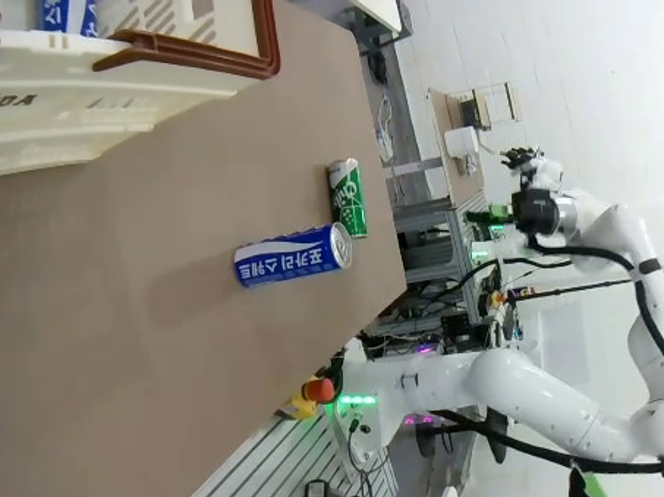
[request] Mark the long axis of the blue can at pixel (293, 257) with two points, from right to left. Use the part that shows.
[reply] (351, 245) and (235, 270)
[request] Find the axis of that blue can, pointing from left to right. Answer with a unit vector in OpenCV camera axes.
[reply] [0.91, -0.18, -0.37]
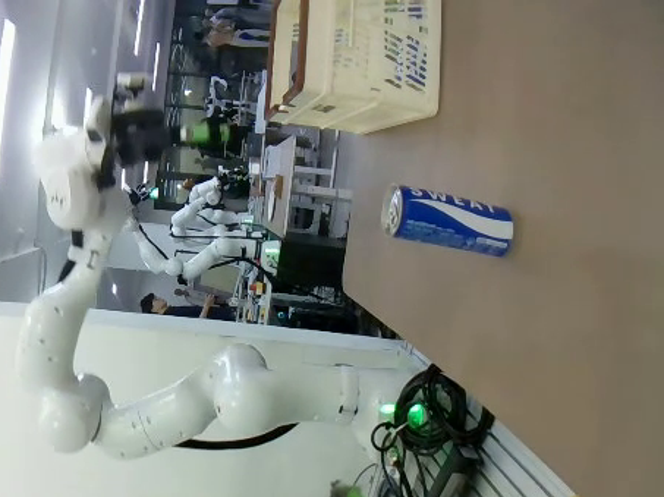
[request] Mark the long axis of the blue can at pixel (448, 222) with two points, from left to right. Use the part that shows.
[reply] (383, 206) and (512, 239)
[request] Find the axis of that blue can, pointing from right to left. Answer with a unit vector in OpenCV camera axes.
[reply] [-0.97, -0.17, -0.19]
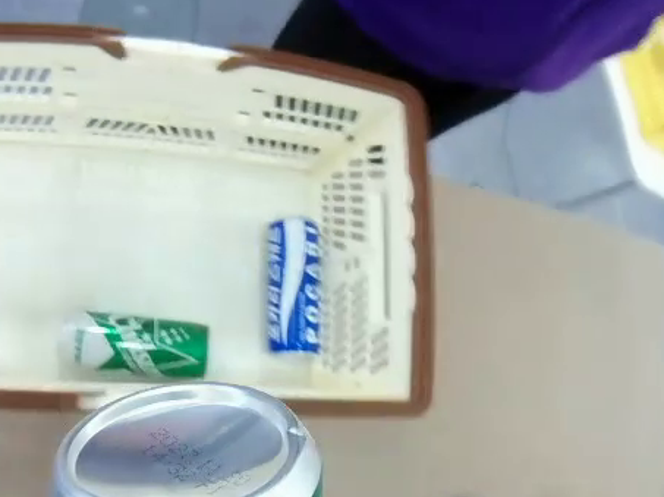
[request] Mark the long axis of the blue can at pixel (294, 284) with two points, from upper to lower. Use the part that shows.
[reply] (295, 217) and (292, 351)
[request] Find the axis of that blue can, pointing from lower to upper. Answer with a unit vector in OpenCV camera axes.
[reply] [0.01, -0.97, 0.24]
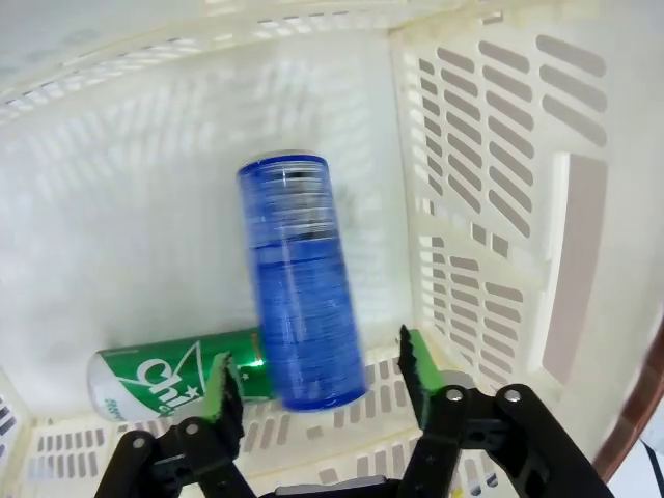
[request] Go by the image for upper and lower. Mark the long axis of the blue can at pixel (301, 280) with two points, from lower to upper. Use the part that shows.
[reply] (325, 408) and (280, 152)
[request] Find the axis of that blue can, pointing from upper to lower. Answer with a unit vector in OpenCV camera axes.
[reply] [0.16, 0.99, 0.05]
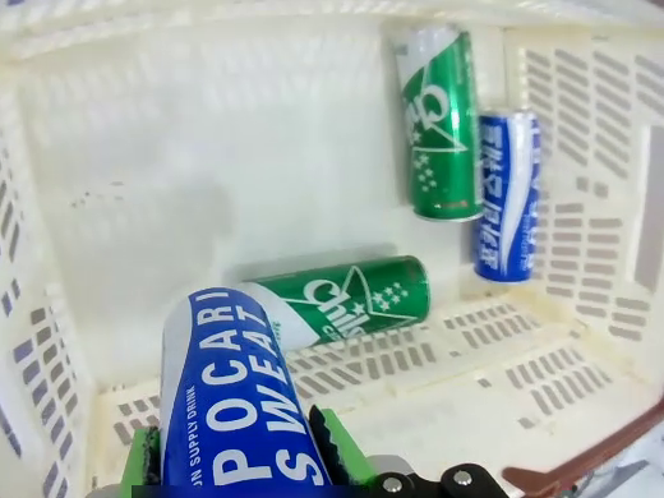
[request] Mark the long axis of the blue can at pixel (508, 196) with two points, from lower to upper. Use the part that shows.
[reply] (500, 282) and (510, 109)
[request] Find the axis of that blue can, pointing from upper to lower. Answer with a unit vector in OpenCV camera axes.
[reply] [0.05, 0.93, 0.36]
